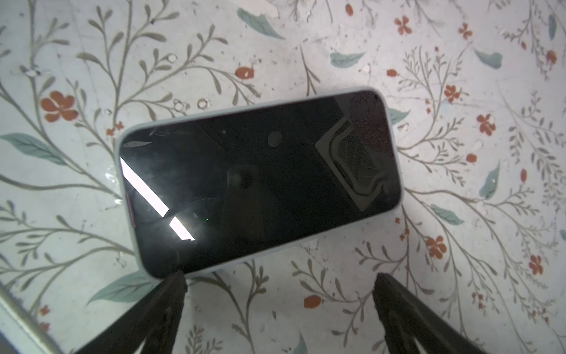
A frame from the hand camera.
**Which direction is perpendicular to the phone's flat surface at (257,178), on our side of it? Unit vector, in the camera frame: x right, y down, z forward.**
(0.16, -0.04, -0.99)

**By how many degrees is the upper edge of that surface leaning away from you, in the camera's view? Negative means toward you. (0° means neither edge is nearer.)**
2

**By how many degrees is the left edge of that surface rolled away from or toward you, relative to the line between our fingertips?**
toward by 8°

